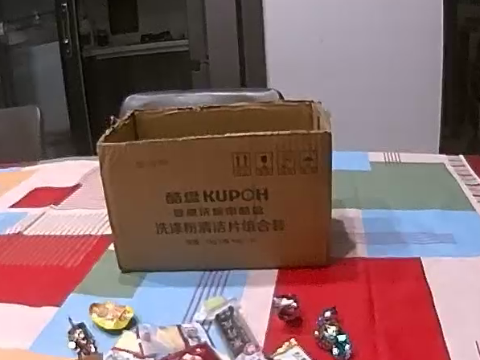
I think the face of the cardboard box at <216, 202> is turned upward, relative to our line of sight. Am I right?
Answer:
no
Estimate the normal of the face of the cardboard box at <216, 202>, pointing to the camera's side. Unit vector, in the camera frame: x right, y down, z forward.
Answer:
x=-0.06, y=0.38, z=-0.92
